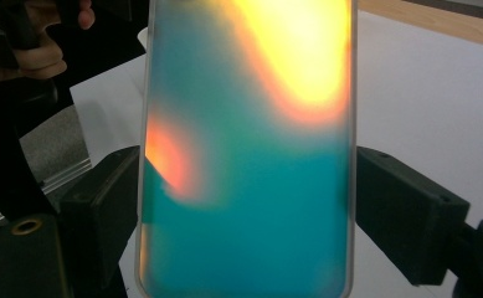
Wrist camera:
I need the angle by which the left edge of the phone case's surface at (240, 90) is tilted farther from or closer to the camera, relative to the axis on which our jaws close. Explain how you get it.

Normal (right, down, forward): [0.06, -0.06, -1.00]
Line between the fingertips: [1.00, 0.01, 0.09]
Result: 2 deg farther.

